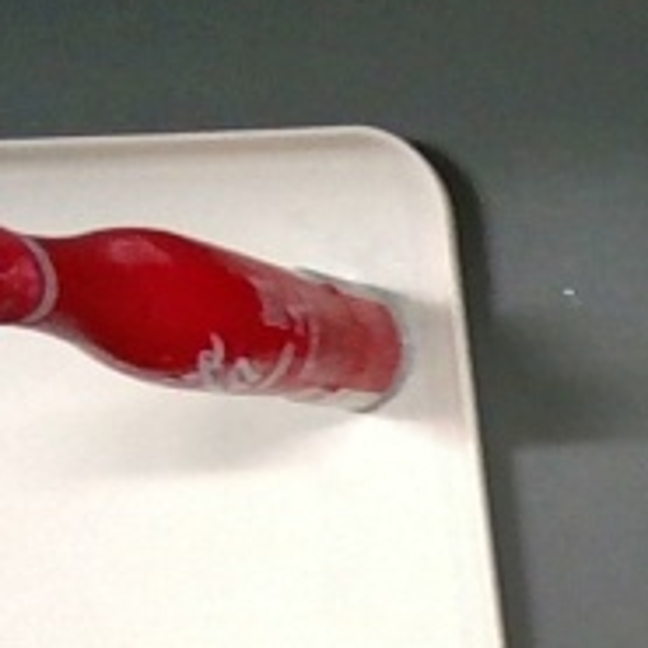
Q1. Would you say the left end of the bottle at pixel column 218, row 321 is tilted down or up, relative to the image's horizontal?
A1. Up

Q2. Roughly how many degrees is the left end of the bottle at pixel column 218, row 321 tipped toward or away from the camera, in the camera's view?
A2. Toward by 48 degrees

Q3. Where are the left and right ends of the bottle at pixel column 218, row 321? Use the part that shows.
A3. column 1, row 277 and column 403, row 358

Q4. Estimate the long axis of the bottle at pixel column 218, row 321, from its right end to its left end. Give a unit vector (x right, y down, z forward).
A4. [-0.63, -0.10, -0.77]

